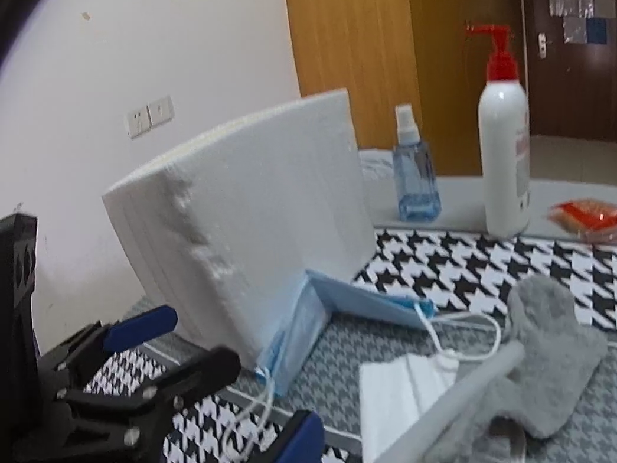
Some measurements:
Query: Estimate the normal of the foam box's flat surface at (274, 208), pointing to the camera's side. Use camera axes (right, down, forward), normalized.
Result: x=0.74, y=0.02, z=-0.67
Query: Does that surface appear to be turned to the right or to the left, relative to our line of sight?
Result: right
